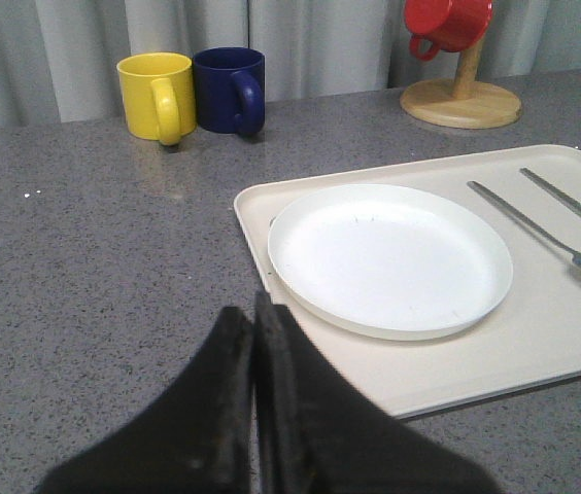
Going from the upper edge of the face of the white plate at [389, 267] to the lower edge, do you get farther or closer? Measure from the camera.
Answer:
closer
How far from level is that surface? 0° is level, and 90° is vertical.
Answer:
1°
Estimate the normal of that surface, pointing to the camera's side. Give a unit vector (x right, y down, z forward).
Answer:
(0.00, -0.78, -0.62)
